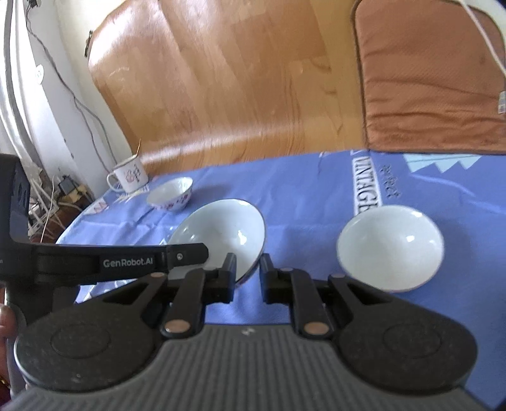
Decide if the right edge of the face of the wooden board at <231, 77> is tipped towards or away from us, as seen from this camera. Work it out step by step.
Normal (right, down, forward): x=-0.33, y=0.61, z=-0.72
Result: towards
